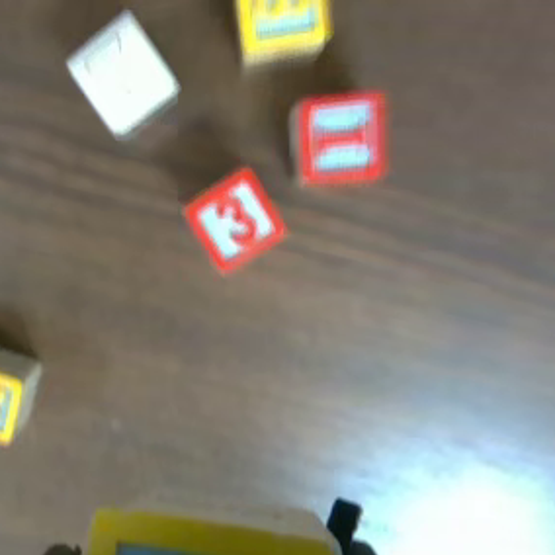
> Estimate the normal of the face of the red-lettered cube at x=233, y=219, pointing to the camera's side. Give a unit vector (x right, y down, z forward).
[0.09, 0.16, -0.98]
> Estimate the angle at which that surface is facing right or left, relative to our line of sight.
Right by 2 deg.
